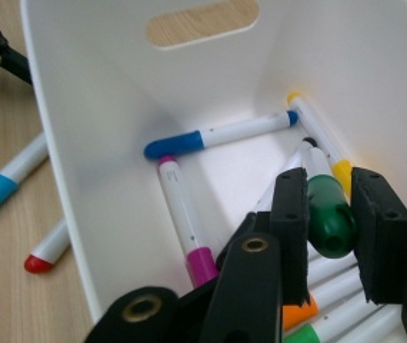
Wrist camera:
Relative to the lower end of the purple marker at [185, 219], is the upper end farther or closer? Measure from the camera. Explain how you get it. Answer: Ends: upper [163, 156]; lower [208, 282]
Axis, lower to upper (right, down, forward): [-0.30, -0.74, 0.60]
Result: Farther
